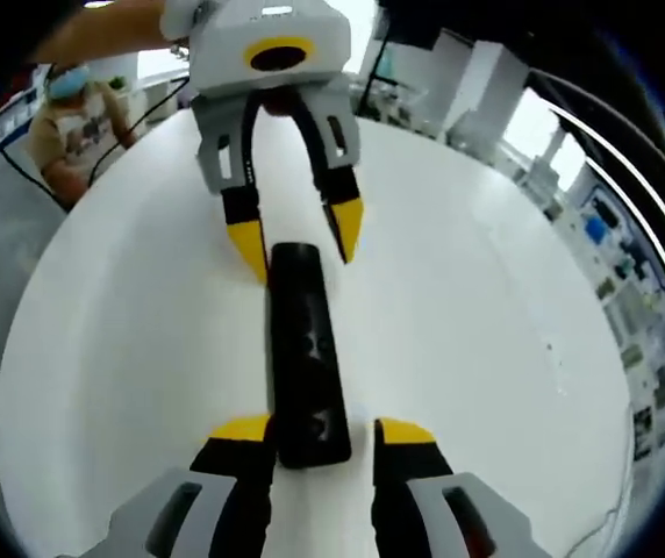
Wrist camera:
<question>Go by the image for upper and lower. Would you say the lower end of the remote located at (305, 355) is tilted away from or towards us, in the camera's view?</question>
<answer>towards</answer>
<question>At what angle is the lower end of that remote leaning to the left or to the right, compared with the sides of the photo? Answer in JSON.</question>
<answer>{"direction": "right", "degrees": 6}</answer>
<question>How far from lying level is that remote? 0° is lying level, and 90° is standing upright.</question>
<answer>0°</answer>
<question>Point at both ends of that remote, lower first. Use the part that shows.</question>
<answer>(318, 466) and (294, 242)</answer>
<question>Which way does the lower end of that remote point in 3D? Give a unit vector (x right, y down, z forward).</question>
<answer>(0.15, 0.79, -0.60)</answer>
